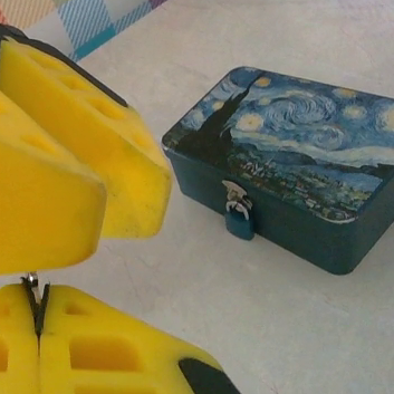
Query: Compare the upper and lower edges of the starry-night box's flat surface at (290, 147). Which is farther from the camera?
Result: Upper
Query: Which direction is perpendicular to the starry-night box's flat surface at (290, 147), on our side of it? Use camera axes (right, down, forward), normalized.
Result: [-0.18, -0.61, -0.78]
